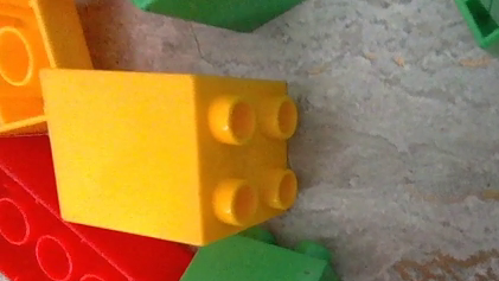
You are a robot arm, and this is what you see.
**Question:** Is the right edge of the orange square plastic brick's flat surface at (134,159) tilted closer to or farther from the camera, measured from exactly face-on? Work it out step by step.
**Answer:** Normal (right, down, forward): (-0.57, 0.07, -0.82)
Result: Closer.

